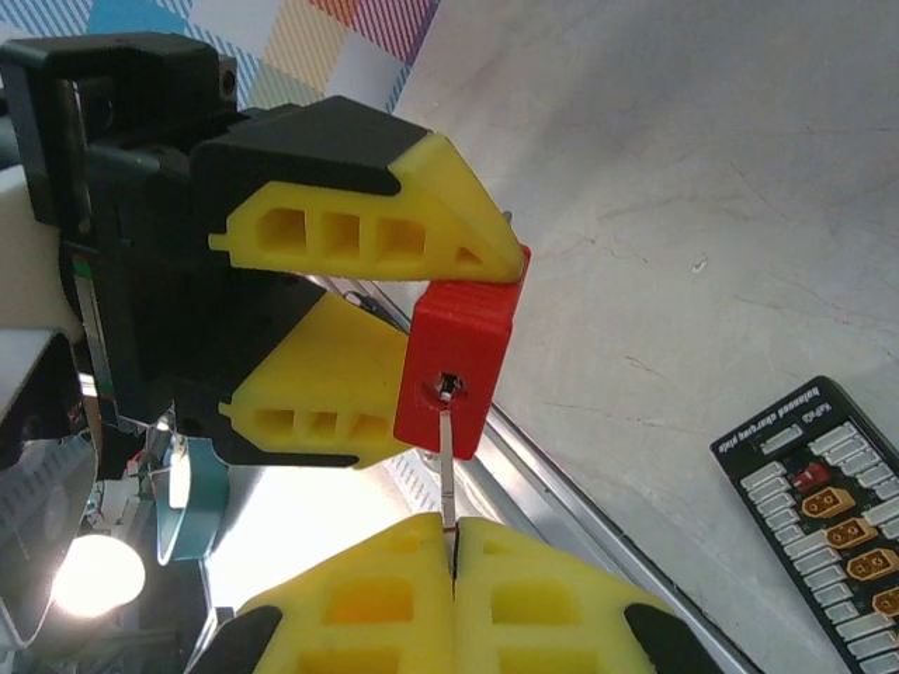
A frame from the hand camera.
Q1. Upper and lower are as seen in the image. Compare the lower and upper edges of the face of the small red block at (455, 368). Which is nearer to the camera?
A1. The upper edge.

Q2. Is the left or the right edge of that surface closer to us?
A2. The right edge.

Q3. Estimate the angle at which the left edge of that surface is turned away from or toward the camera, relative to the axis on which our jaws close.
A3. Away from the camera by 14 degrees.

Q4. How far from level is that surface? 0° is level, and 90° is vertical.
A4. 55 degrees.

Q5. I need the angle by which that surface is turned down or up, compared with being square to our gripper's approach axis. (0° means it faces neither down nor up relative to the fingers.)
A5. Down by 5 degrees.

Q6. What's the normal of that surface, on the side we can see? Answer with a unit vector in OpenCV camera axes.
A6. x=-0.24, y=0.51, z=-0.83

